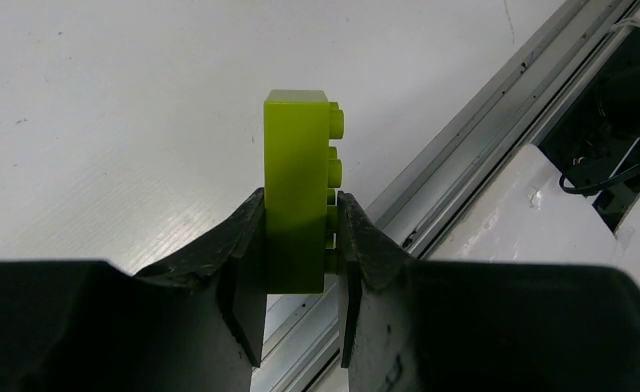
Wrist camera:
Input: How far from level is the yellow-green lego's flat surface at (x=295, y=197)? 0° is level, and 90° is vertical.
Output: 27 degrees
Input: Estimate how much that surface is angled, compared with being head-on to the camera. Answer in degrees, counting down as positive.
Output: 20
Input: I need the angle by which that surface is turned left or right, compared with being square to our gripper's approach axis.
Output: right by 2 degrees
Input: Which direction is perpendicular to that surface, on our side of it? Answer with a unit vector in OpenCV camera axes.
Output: [0.03, 0.34, -0.94]
